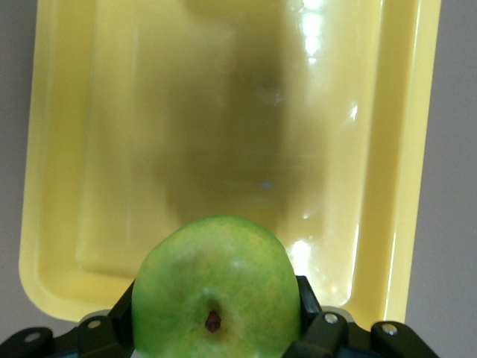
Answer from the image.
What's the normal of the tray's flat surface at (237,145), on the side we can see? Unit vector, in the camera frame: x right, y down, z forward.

[-0.11, 0.01, -0.99]

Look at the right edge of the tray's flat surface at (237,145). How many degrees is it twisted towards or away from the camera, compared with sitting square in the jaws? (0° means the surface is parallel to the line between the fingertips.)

Towards by 7°

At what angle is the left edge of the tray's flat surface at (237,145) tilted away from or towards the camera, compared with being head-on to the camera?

Away by 7°

